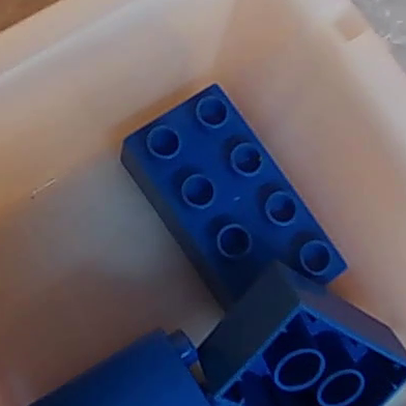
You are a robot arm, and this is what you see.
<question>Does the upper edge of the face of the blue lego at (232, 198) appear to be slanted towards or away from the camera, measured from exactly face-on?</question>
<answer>Away from the camera.</answer>
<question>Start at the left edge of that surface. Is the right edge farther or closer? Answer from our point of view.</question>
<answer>Farther.</answer>
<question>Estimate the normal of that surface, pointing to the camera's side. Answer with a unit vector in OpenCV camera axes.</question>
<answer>(0.13, -0.21, -0.97)</answer>
